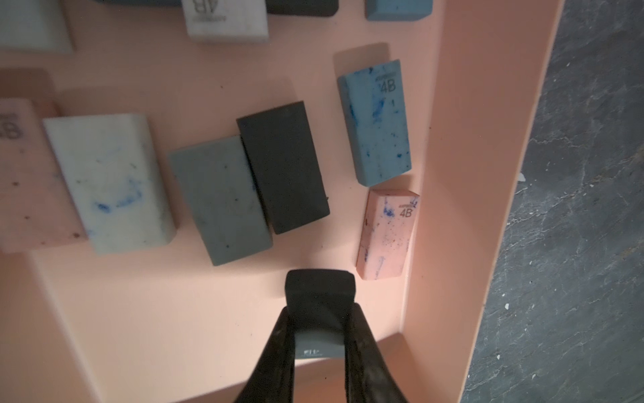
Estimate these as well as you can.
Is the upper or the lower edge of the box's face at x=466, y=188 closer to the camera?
The upper edge.
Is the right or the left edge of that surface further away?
The left edge.
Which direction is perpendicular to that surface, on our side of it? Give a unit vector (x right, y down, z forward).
(-0.91, 0.15, -0.38)
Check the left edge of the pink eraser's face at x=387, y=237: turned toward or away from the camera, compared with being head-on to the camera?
Toward the camera.
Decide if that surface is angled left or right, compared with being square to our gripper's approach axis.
Right.
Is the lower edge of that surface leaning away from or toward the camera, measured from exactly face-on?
Away from the camera.
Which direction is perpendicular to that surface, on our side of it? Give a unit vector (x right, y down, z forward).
(0.25, 0.38, -0.89)
